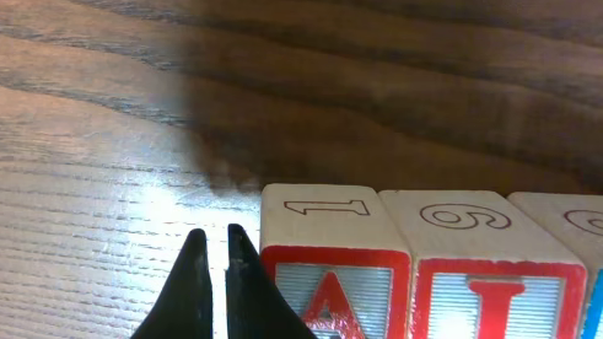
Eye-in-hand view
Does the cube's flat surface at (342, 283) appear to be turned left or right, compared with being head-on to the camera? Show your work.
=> Normal (right, down, forward): [0.09, 0.27, -0.96]
Result: Right
